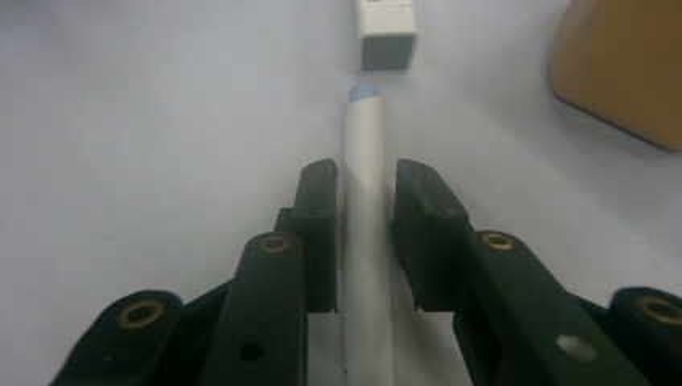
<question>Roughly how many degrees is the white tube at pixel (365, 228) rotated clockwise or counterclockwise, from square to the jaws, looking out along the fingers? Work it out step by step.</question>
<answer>Ends: upper (361, 84); lower (368, 385)
Axis, lower to upper (right, down, forward): (0.00, -0.92, 0.39)
Fingers: (-0.01, -0.31, 0.95)
Result: 0°</answer>
